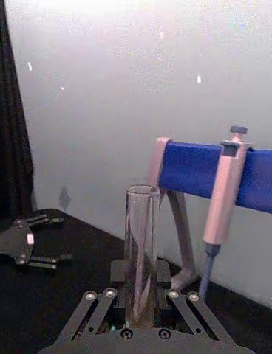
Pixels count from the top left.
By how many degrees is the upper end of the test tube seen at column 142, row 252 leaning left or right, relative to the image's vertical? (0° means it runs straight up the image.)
2 deg right
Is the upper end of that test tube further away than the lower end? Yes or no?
no
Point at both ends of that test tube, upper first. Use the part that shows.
column 144, row 184 and column 139, row 328
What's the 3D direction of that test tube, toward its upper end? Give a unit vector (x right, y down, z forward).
[0.03, -0.98, -0.18]
